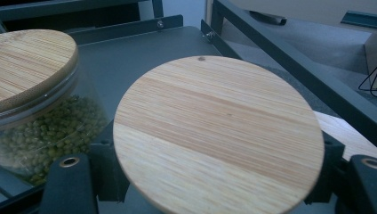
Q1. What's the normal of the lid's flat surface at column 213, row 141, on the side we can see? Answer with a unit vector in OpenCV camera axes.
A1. (0.01, -0.64, -0.77)

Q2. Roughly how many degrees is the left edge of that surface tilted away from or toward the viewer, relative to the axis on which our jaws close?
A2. 0 degrees

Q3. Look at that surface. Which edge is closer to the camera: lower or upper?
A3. lower

